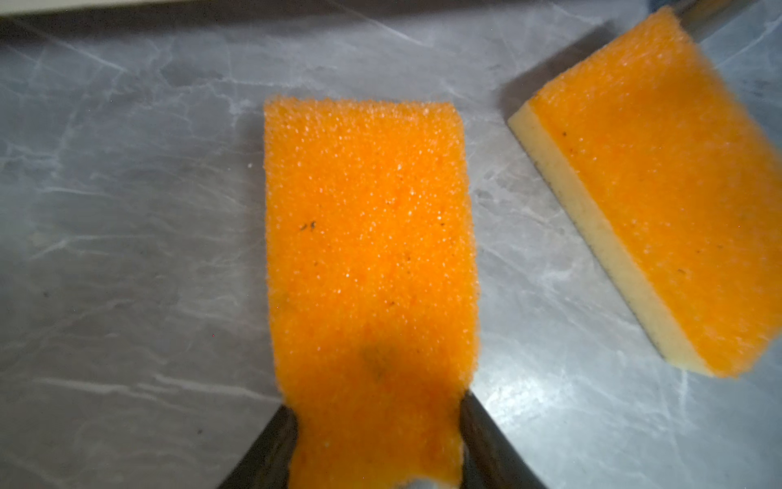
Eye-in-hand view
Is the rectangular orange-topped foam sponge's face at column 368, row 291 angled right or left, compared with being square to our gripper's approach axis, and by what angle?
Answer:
5° right.
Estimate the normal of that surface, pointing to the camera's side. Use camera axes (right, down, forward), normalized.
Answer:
[0.11, -0.12, -0.99]
